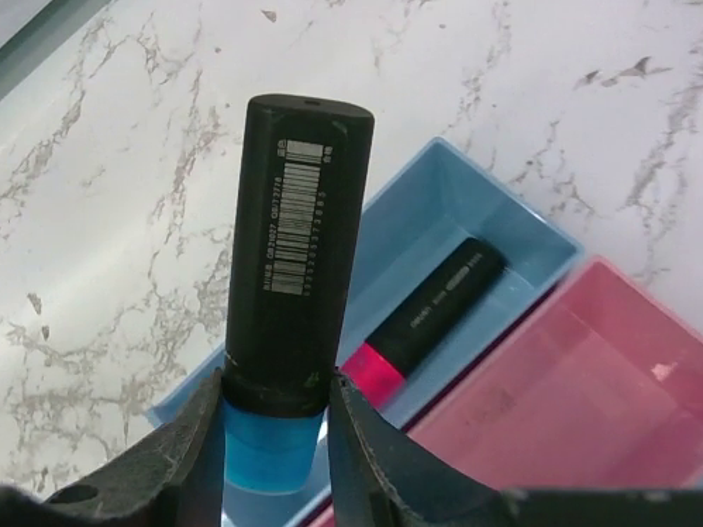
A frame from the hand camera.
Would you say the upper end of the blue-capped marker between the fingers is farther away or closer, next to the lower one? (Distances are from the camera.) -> closer
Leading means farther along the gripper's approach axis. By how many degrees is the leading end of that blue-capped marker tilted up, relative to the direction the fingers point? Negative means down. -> 67
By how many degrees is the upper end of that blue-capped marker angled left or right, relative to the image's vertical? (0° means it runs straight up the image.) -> right by 9 degrees
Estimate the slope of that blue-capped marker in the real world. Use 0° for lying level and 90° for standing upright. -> 33 degrees
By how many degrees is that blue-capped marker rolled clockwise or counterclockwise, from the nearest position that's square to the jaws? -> clockwise by 9 degrees
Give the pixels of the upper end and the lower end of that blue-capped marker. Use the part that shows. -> (317, 99) and (257, 491)
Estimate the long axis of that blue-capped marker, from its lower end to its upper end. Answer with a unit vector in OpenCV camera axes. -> (0.18, -0.92, -0.34)
